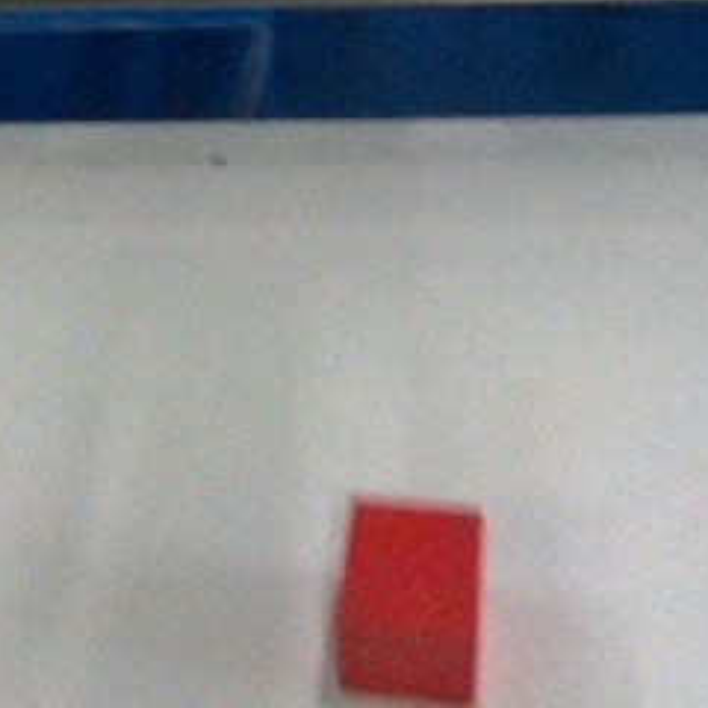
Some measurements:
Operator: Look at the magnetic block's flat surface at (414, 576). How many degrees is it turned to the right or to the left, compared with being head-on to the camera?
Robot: to the left by 2 deg
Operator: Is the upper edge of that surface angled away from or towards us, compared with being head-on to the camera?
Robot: away from us
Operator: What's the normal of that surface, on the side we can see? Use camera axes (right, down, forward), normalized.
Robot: (-0.07, -0.67, -0.74)
